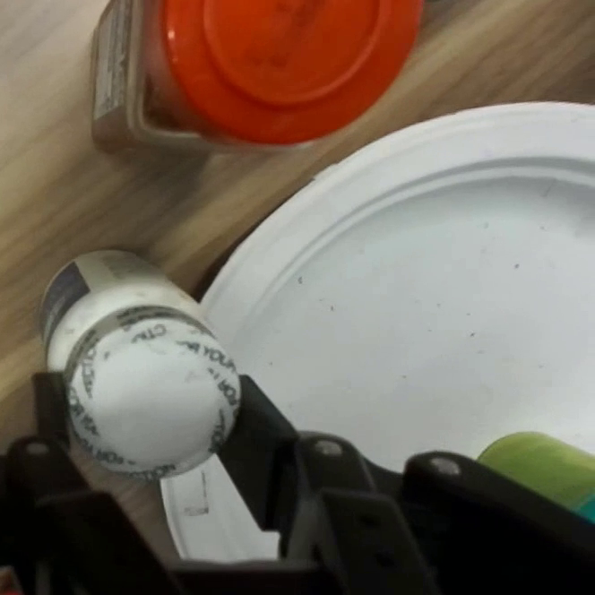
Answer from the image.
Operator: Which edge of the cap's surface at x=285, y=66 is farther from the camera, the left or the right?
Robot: right
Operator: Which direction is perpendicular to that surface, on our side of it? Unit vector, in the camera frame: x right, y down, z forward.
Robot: (0.36, 0.20, -0.91)
